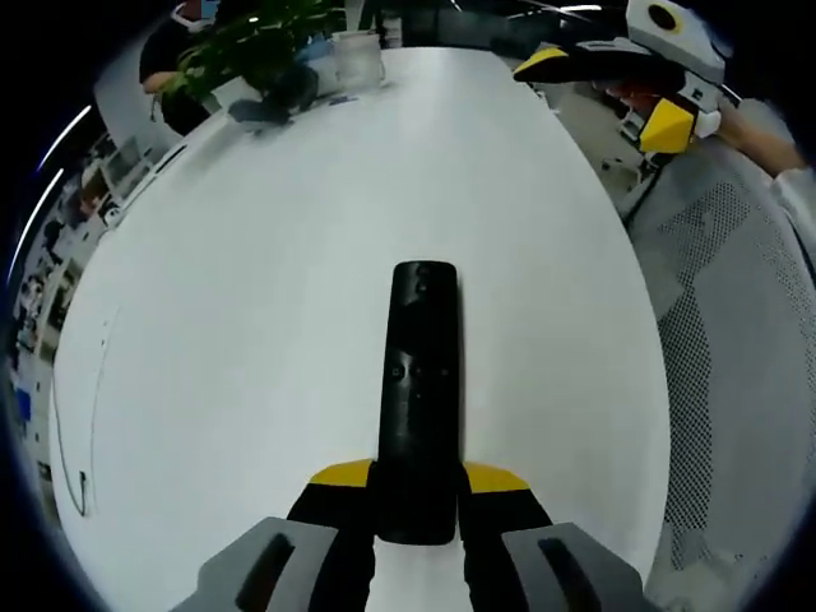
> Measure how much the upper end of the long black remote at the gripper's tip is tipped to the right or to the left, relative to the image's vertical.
3° right
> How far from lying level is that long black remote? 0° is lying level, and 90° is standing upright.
0°
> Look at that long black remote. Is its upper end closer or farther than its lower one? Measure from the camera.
farther
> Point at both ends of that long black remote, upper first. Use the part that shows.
(428, 261) and (413, 544)
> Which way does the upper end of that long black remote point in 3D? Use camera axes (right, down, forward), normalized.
x=0.07, y=-0.88, z=0.46
